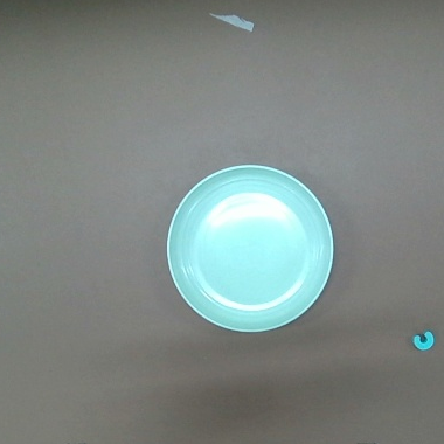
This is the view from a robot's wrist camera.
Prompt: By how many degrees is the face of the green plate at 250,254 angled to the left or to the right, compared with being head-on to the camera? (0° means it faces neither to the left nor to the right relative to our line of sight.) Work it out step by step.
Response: Normal (right, down, forward): x=-0.09, y=-0.03, z=-1.00
Result: Left by 1°.

